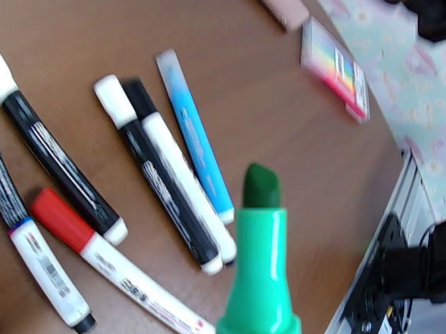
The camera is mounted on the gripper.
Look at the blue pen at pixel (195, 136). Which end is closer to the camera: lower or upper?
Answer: Lower.
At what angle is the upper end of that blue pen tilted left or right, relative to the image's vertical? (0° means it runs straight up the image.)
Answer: 21° left.
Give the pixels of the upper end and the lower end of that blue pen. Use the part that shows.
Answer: (162, 52) and (229, 222)
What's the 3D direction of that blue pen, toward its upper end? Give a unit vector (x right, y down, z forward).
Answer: (-0.37, -0.92, 0.10)
